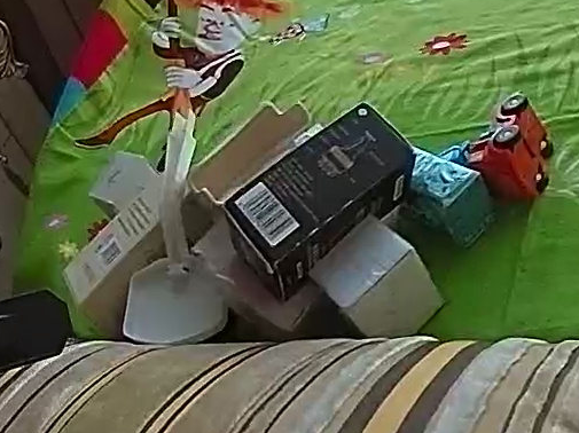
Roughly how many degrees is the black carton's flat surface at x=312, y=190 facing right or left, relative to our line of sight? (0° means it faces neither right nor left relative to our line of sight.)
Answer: 1° left
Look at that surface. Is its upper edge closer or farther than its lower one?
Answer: Farther
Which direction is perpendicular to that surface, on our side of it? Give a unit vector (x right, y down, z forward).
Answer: [-0.04, -0.47, -0.88]
